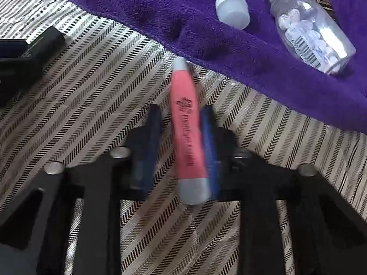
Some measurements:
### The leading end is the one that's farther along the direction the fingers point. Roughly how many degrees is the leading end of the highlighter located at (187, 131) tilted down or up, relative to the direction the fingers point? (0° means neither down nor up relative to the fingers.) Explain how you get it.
Ends: upper (179, 56); lower (194, 204)
Axis, lower to upper (right, down, forward): x=-0.09, y=-0.97, z=0.20
Fingers: x=-0.01, y=-0.59, z=0.81
Result: 42 deg up

